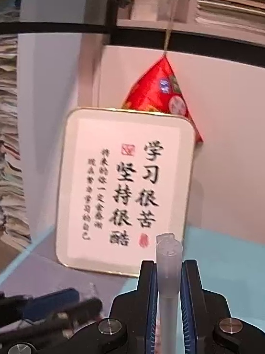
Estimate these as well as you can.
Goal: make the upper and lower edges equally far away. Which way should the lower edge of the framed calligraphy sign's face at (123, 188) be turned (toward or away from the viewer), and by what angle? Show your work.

Normal (right, down, forward): x=-0.08, y=0.02, z=-1.00
Result: Turn it 3 deg toward the viewer

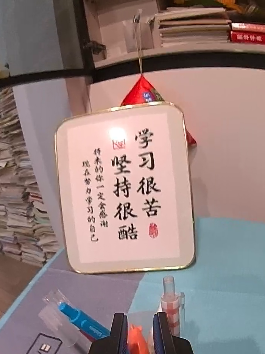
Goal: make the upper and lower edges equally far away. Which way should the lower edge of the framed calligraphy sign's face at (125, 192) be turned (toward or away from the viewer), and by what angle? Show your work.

Normal (right, down, forward): x=-0.16, y=-0.10, z=-0.98
Result: Turn it 2 deg away from the viewer

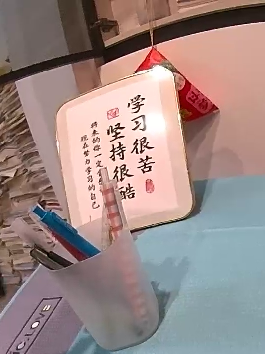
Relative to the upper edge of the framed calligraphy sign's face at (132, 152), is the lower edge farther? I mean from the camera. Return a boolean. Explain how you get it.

Normal (right, down, forward): x=-0.34, y=-0.09, z=-0.94
Result: False

